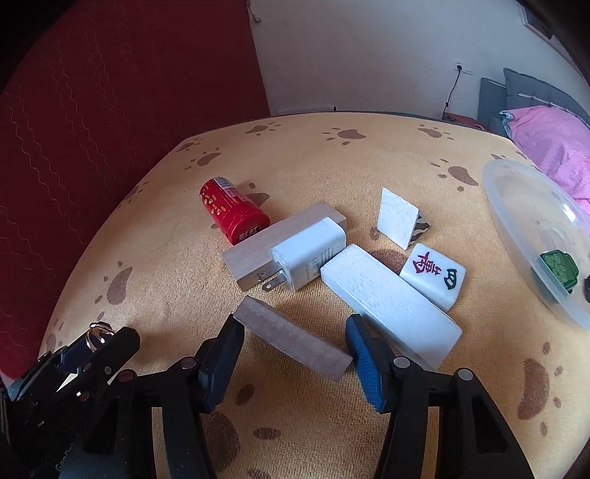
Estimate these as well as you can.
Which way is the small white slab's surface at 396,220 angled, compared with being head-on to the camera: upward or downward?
down

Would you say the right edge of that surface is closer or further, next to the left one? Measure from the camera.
closer

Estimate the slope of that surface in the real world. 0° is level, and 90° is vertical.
88 degrees

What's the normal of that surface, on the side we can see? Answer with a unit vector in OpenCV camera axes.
[-0.79, 0.54, -0.29]

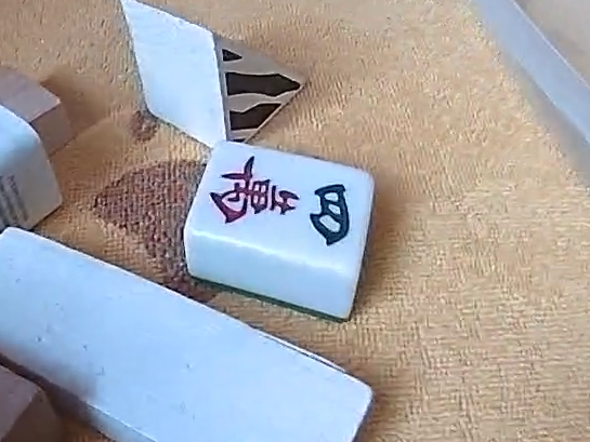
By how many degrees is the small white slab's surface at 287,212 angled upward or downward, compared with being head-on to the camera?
up by 39 degrees

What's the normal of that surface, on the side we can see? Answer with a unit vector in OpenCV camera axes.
[0.05, -0.62, -0.78]

